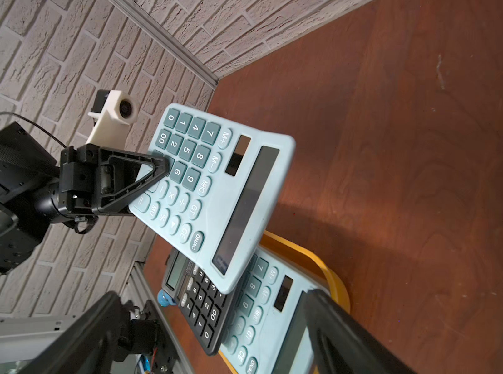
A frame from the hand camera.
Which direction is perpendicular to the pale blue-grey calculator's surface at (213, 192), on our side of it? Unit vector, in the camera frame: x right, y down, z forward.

(-0.38, -0.23, -0.89)

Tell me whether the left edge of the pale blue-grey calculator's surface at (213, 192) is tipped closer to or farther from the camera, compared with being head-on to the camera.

farther from the camera

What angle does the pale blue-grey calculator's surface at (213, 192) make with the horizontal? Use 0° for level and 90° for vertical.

22 degrees

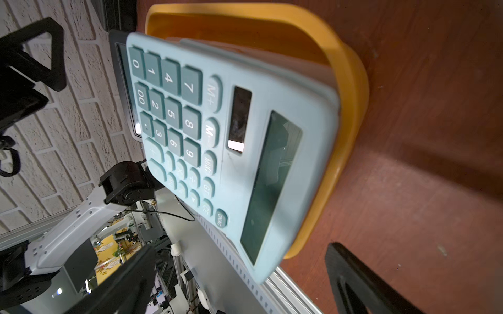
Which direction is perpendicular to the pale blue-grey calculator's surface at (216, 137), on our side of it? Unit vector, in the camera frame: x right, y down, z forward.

(-0.50, 0.37, -0.78)

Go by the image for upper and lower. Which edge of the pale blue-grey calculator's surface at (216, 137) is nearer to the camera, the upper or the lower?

the upper edge

